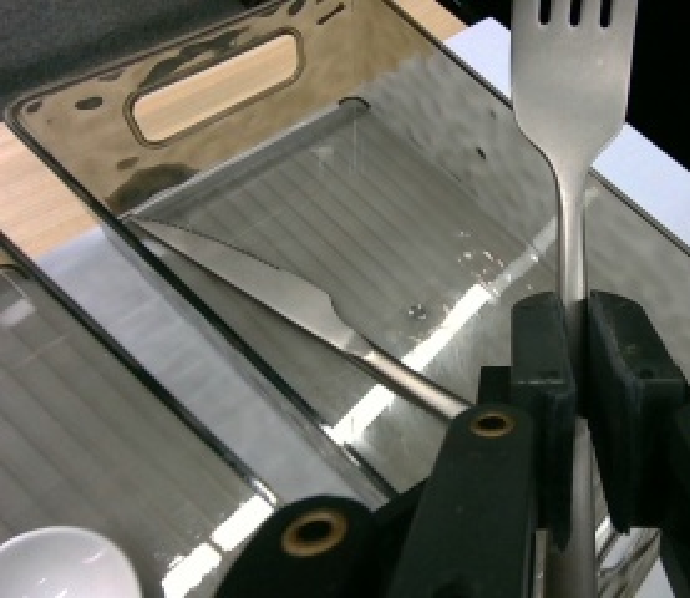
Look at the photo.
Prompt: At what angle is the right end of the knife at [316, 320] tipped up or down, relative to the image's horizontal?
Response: 34 deg down

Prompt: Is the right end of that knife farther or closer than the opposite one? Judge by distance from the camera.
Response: closer

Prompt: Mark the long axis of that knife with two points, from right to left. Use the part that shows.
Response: [461, 417] and [145, 204]

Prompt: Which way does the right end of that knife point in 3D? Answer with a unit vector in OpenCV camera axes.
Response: (0.77, 0.54, -0.34)

